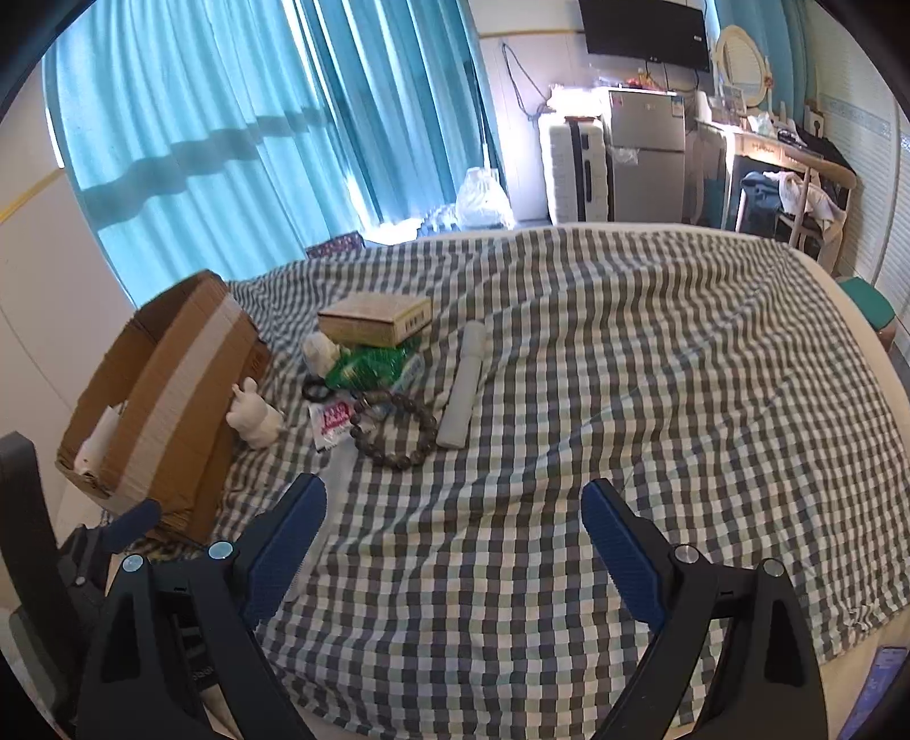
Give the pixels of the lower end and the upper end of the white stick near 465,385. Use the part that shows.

449,449 and 479,321

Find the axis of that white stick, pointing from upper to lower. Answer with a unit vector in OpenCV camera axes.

[-0.22, 0.85, -0.47]

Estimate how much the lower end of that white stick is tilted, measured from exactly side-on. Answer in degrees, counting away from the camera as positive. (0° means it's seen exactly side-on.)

-27

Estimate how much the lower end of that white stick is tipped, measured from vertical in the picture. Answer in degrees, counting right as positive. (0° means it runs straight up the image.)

-13

